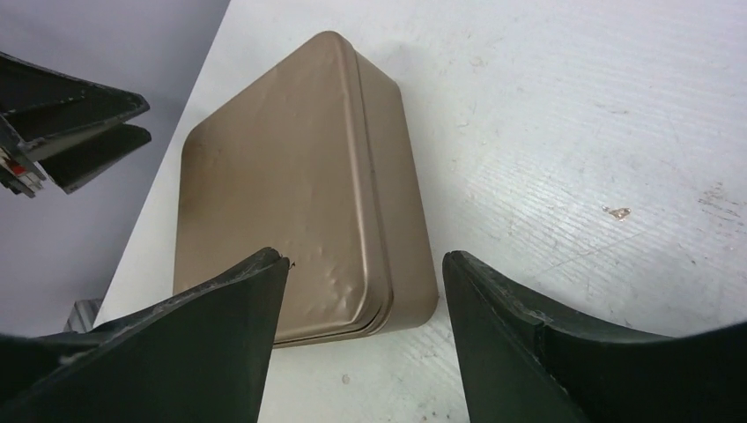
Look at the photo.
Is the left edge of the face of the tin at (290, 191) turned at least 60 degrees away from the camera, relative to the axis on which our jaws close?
no

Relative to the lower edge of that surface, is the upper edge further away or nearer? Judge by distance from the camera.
further away

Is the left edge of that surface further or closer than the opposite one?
further

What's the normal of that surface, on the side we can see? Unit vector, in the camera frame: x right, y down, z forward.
x=-0.57, y=-0.20, z=-0.79

